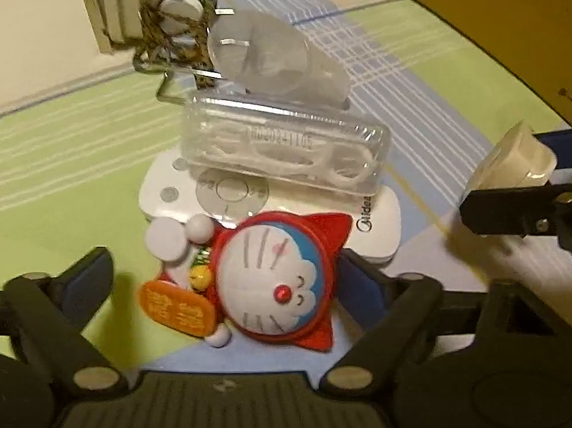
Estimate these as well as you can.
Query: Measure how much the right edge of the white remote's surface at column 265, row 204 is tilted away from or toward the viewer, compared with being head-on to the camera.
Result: Away by 4°
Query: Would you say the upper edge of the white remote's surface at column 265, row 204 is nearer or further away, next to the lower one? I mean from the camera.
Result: Further away
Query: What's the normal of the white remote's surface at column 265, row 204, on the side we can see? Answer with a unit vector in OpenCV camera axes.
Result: x=0.10, y=-0.46, z=-0.88
